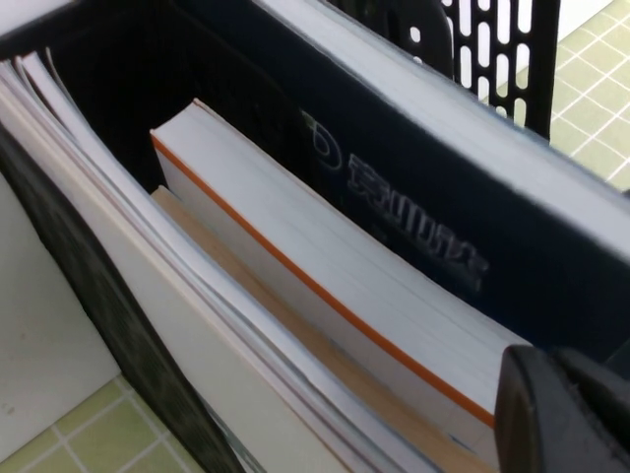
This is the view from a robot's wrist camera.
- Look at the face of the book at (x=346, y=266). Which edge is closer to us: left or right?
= The left edge.
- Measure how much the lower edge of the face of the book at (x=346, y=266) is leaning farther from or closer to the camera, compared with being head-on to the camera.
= 33 degrees closer to the camera.
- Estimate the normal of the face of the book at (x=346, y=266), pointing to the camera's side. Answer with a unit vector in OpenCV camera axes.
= (0.08, -0.58, -0.81)
